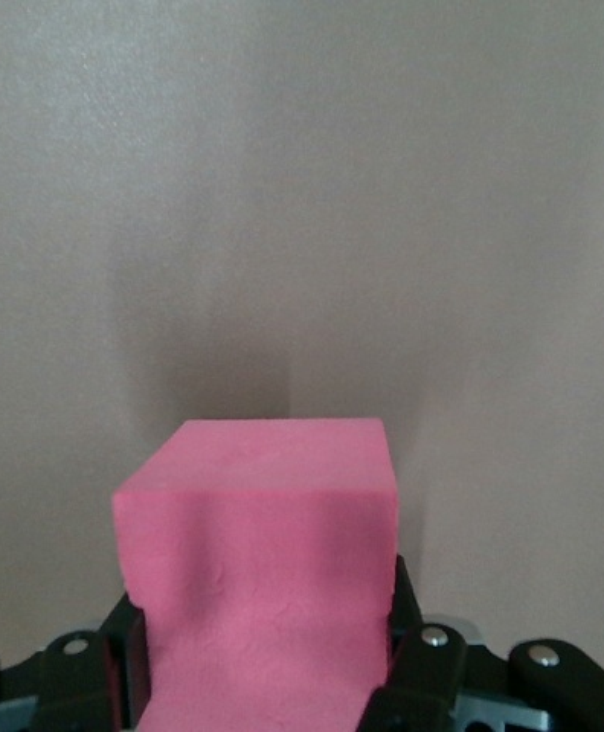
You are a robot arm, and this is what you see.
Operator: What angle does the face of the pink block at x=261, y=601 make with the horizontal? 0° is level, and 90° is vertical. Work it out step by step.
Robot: Normal (right, down, forward): [-0.02, 0.17, -0.98]
Up: [0.09, 0.19, -0.98]
Result: 6 deg.
